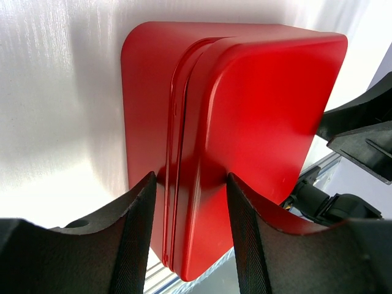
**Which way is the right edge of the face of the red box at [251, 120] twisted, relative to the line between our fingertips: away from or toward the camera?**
away

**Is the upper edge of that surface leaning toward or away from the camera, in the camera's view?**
toward

